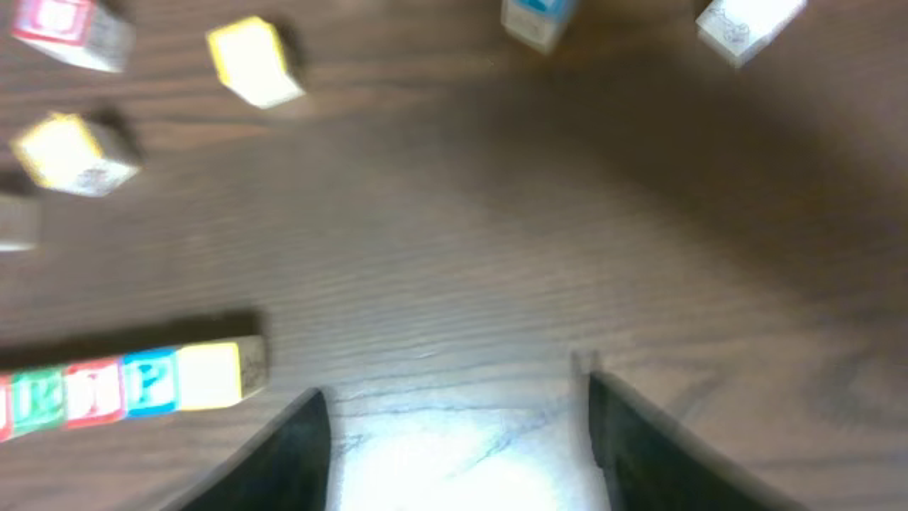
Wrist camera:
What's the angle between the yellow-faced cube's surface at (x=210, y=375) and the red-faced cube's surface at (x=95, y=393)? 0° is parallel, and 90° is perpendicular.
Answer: 1 degree.
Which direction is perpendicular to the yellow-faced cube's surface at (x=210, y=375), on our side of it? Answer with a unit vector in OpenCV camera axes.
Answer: x=-0.04, y=-0.06, z=-1.00
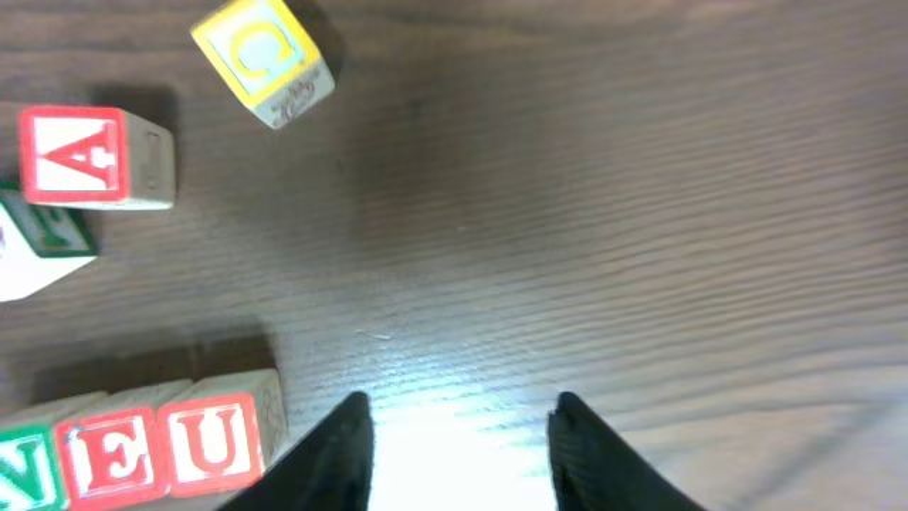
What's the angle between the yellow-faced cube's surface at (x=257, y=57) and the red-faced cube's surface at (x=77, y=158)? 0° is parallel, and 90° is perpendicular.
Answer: 1 degree.
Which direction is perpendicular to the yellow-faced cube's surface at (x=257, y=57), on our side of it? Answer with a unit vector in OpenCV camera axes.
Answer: x=0.09, y=0.04, z=-1.00
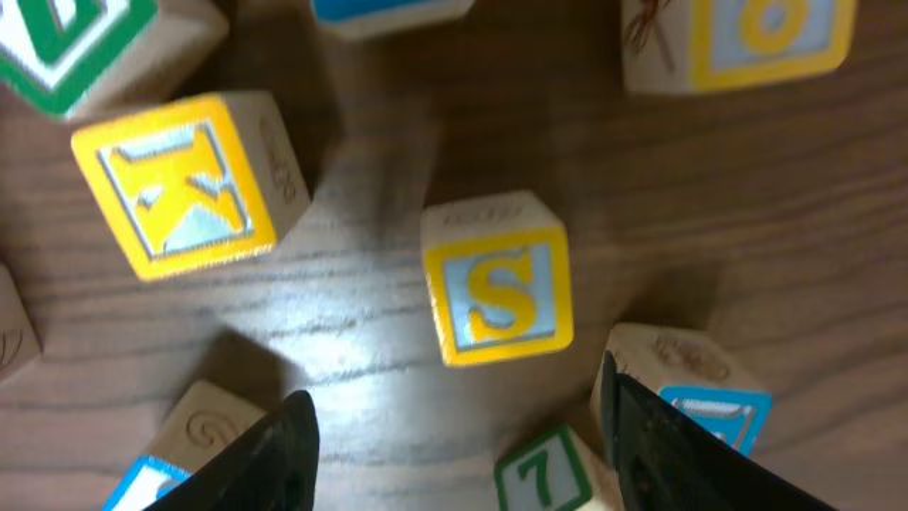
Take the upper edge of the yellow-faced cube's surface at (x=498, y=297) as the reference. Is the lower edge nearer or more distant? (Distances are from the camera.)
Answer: More distant.
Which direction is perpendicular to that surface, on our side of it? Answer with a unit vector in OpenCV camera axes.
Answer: x=0.07, y=0.36, z=-0.93
